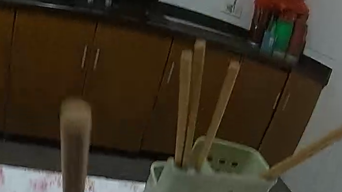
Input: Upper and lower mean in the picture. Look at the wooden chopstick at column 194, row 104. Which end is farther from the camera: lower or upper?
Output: Lower
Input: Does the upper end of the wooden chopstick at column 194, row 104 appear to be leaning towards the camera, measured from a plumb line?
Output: Yes
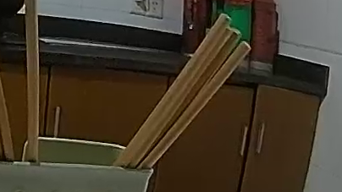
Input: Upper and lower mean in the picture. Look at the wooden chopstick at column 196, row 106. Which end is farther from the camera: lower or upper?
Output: Lower
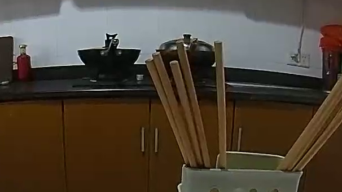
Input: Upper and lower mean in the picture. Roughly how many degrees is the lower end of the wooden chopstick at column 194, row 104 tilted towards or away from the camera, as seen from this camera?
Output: 24° away
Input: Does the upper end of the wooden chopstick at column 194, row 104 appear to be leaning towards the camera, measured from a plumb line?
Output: Yes
